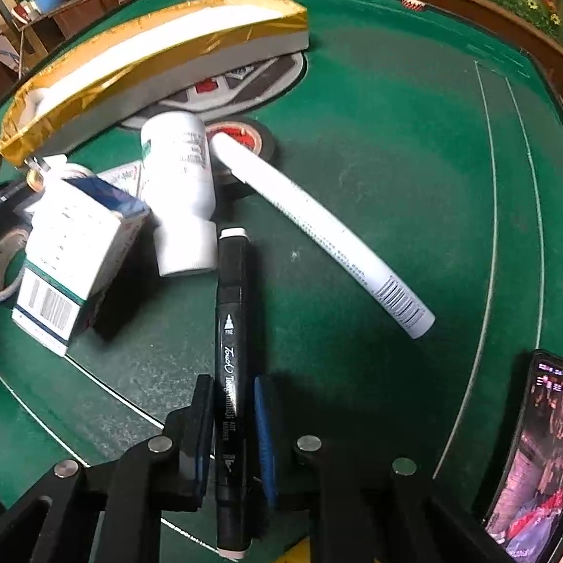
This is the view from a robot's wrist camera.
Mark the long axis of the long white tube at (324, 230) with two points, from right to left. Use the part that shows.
(428, 331) and (209, 141)
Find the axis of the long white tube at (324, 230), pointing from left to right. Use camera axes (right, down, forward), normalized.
x=0.71, y=0.68, z=-0.19
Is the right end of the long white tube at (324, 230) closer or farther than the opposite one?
closer
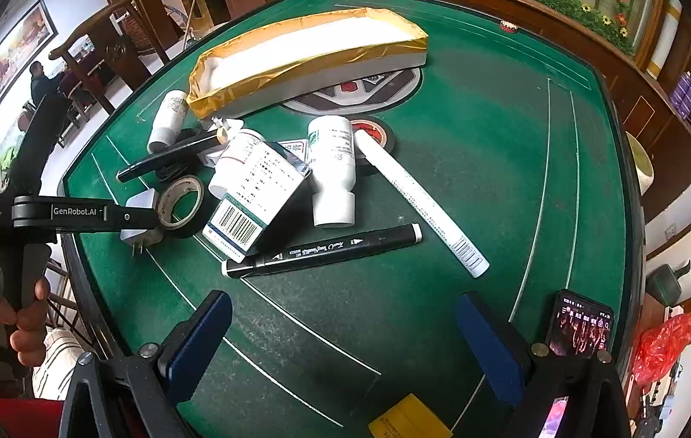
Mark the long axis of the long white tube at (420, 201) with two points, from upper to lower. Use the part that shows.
(354, 132) and (482, 273)
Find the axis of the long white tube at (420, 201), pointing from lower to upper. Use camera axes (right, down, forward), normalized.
x=-0.60, y=-0.74, z=0.31
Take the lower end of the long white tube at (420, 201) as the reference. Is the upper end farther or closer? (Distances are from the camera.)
farther
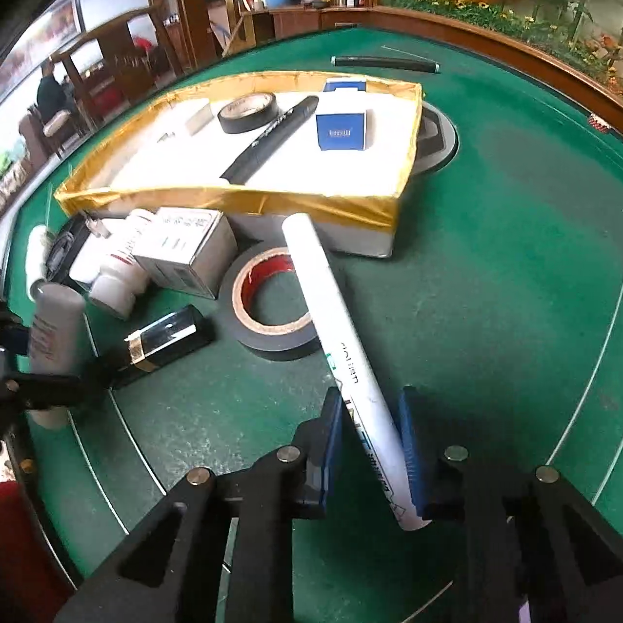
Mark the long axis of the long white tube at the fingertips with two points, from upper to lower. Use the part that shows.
(294, 214) and (419, 528)
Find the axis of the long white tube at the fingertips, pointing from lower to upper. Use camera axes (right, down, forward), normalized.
x=-0.31, y=-0.88, z=0.35
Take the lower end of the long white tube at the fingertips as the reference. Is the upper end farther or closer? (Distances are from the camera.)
farther
